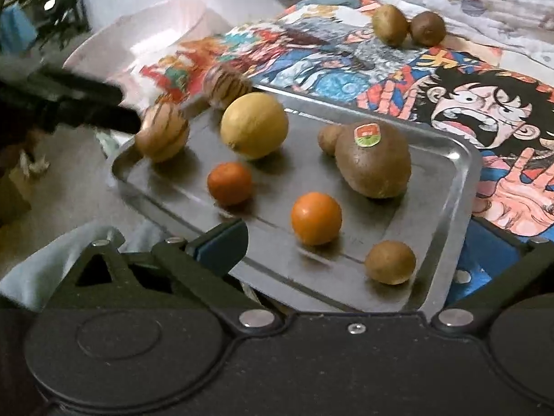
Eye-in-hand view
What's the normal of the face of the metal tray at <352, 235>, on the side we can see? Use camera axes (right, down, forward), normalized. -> [-0.15, -0.66, -0.74]
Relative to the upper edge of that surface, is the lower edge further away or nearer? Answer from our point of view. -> Nearer
